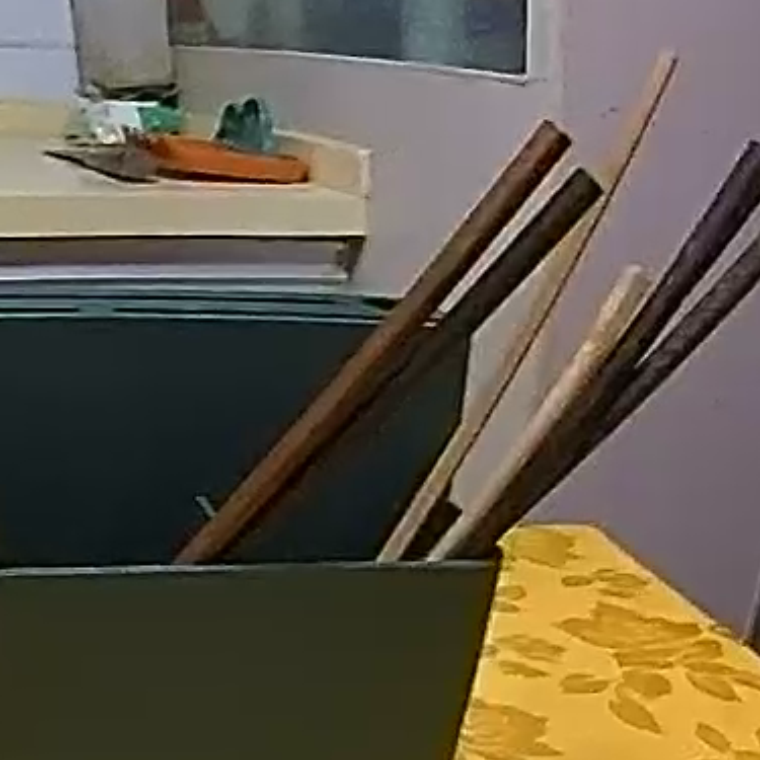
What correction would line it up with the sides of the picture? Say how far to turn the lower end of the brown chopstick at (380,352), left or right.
turn it right by 40°
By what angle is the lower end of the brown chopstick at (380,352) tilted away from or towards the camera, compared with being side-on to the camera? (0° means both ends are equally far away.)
away by 8°
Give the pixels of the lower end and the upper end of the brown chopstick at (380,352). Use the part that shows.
(188,571) and (558,128)
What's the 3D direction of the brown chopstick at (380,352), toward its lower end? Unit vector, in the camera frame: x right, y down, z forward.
x=-0.66, y=0.74, z=0.15
